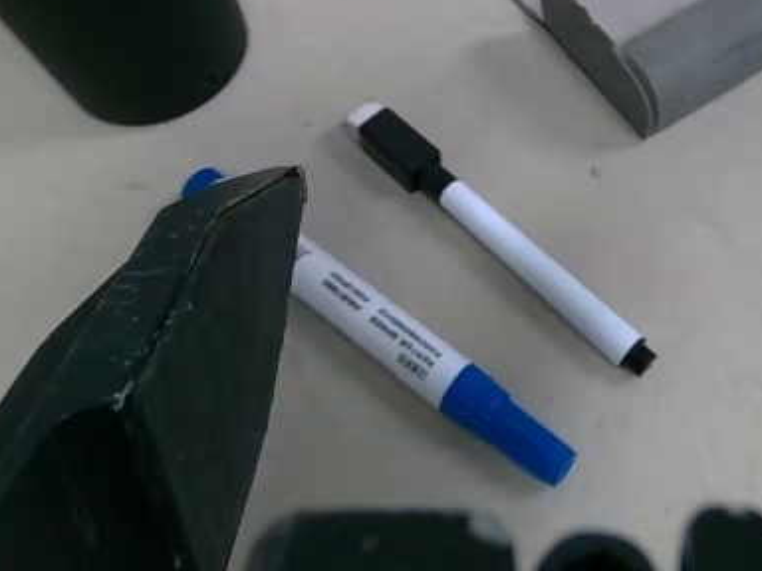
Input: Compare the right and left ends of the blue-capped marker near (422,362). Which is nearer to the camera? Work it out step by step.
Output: Ends: right (566,475); left (286,253)
Axis, left to right (right, down, forward): (0.74, 0.56, -0.37)
Result: Right
